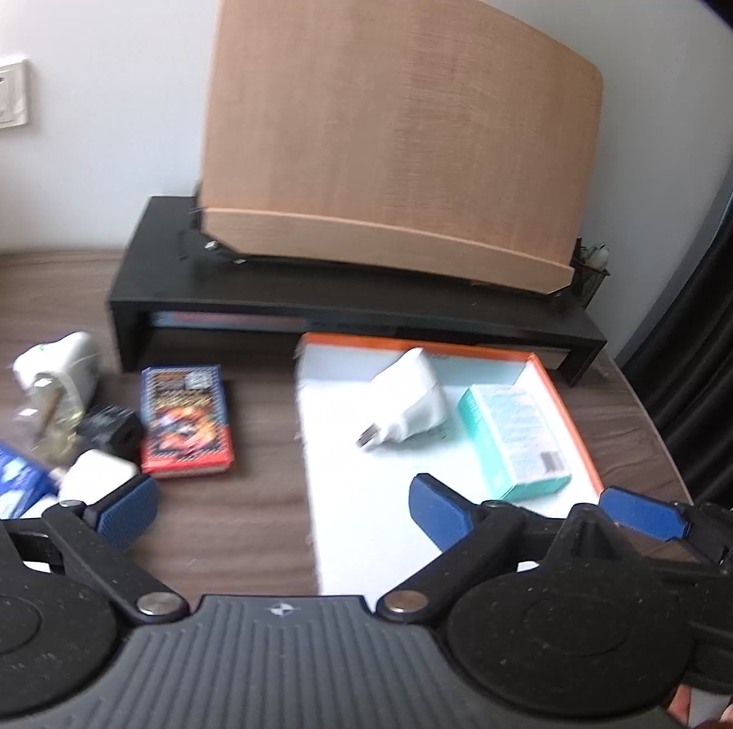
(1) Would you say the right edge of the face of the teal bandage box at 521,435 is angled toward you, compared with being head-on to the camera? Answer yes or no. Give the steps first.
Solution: Normal (right, down, forward): x=0.28, y=-0.69, z=-0.67
Result: No
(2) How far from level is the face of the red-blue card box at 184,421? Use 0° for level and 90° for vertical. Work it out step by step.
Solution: Normal (right, down, forward): x=0.28, y=-0.70, z=-0.66
Up: x=0.27, y=-0.70, z=-0.66
Result: 0 deg
